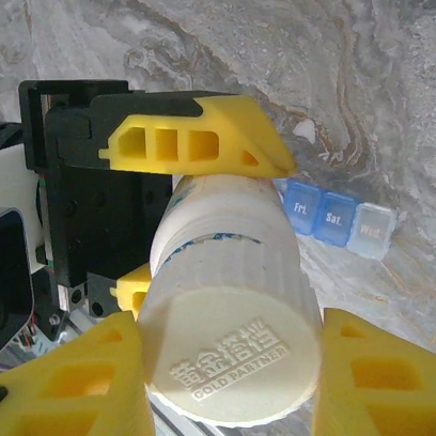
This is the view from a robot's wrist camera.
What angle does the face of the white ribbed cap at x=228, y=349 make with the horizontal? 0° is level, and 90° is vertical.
28 deg

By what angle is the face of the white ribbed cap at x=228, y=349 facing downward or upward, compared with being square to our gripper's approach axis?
up by 6 deg

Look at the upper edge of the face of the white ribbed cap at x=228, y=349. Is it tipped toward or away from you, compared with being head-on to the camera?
toward

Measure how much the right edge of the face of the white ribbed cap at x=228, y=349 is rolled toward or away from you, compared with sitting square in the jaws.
toward by 7 deg

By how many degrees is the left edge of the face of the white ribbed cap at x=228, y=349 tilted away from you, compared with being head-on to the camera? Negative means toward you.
8

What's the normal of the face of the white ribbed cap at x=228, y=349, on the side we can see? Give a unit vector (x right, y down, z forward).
[-0.13, 0.41, -0.90]

